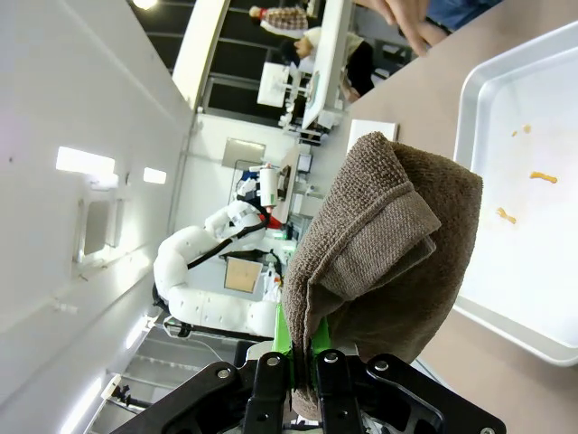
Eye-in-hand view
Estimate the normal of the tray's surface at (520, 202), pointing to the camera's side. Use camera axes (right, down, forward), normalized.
x=-0.97, y=-0.18, z=-0.15

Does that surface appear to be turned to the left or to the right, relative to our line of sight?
To the left

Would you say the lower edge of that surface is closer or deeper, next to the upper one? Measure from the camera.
Closer

